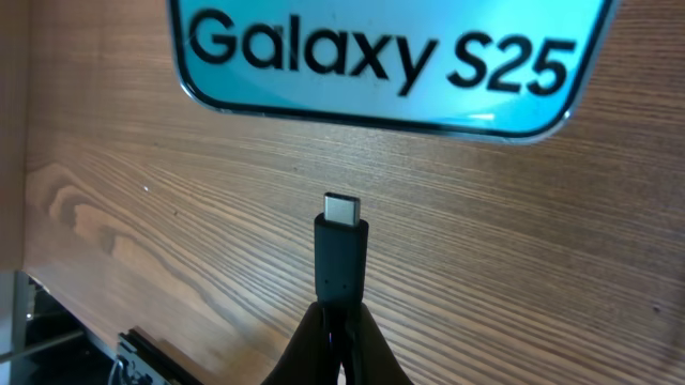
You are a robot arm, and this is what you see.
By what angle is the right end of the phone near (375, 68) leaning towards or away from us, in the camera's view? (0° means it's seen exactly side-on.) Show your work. Ends: right (592, 86); left (173, 53)
Axis, left to right (right, down, forward): [0.99, 0.11, -0.08]
Result: towards us by 2 degrees
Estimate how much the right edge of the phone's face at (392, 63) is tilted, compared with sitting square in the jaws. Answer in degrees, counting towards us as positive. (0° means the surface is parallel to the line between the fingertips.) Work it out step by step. Normal (right, down, forward): [-0.12, 0.42, -0.90]
Line between the fingertips: [1.00, 0.01, 0.00]
Result: 7
